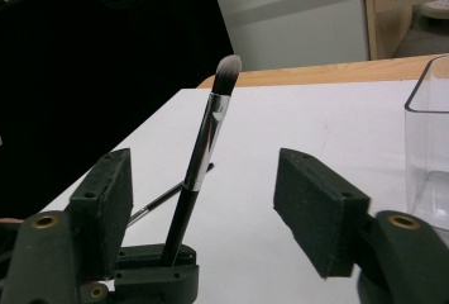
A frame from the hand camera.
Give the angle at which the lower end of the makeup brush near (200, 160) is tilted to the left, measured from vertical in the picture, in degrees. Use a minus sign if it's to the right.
18

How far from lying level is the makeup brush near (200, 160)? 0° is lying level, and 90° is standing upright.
50°.

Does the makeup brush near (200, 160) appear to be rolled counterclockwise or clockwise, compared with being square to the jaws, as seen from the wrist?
CW.

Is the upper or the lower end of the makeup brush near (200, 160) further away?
Lower.

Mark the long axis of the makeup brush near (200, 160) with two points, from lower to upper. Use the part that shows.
(165, 267) and (234, 54)

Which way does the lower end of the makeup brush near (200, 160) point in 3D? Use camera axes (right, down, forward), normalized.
x=-0.31, y=0.87, z=0.39

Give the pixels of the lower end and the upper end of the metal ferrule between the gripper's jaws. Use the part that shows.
(190, 190) and (220, 94)

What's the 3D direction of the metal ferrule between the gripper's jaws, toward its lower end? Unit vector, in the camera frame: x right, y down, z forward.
x=-0.30, y=0.86, z=0.41

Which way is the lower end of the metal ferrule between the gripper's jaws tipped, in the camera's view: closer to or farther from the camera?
Farther.

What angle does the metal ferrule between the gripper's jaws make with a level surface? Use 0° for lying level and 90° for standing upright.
51°.

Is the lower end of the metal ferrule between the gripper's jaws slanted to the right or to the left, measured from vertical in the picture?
Left.

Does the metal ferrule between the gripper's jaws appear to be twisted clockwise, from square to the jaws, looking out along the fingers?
Yes.

